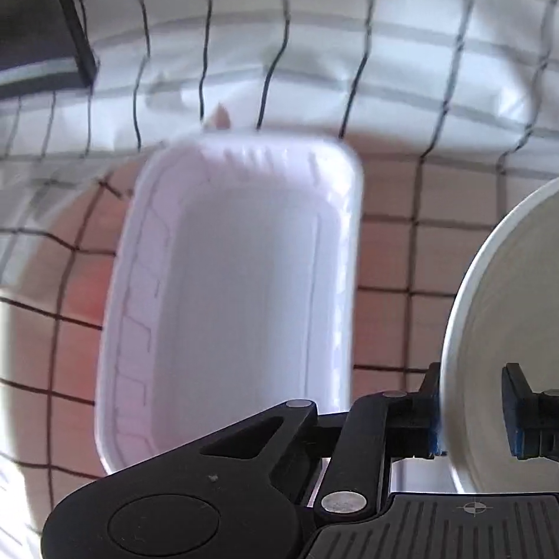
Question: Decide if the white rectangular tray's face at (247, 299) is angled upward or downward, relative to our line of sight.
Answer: up

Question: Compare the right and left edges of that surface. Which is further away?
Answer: left

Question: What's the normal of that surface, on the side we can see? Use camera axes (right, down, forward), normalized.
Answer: x=-0.18, y=-0.28, z=-0.94

